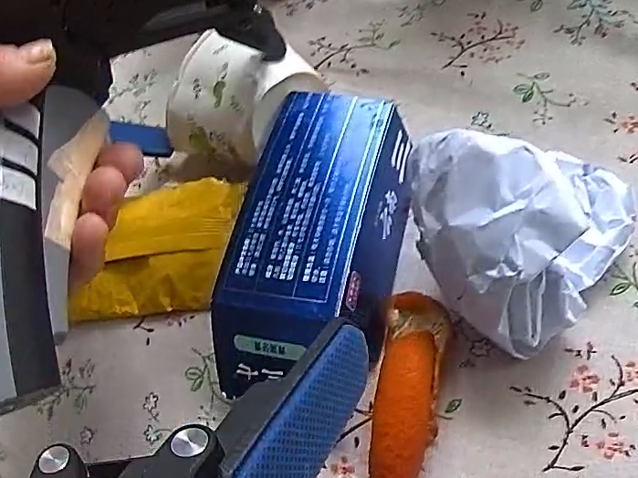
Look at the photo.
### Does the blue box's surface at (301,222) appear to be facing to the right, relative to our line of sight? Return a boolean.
false

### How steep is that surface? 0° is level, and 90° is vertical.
2°

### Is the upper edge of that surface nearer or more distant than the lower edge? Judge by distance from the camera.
more distant

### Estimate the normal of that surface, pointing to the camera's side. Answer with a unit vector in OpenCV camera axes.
x=-0.30, y=-0.52, z=-0.80

